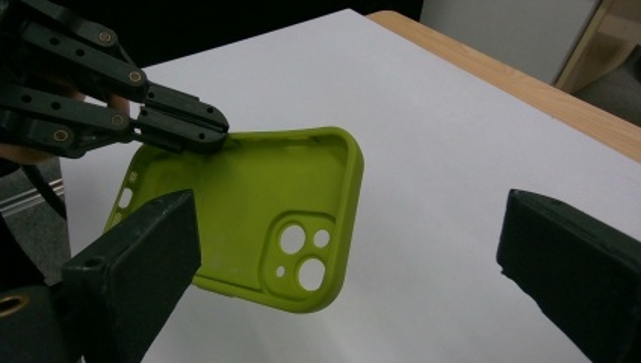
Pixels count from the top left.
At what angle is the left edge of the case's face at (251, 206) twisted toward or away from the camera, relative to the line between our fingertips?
away by 27°
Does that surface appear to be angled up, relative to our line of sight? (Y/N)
Y
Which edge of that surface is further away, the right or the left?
left
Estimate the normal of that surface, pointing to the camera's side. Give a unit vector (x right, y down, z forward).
(-0.45, -0.34, -0.83)
